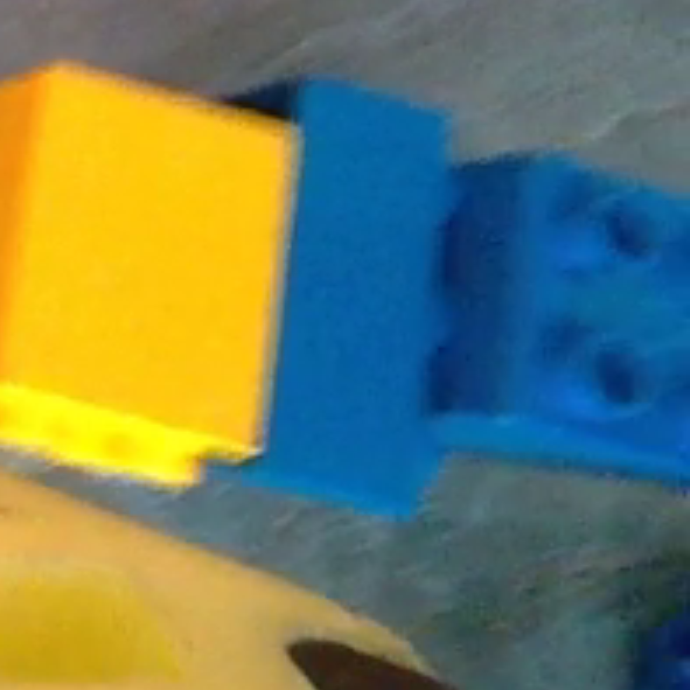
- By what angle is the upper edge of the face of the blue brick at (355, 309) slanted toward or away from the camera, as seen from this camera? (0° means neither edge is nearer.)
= away by 3°
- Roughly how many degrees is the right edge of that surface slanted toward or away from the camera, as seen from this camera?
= away by 37°
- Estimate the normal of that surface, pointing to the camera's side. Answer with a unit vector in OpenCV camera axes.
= [0.60, -0.02, -0.80]
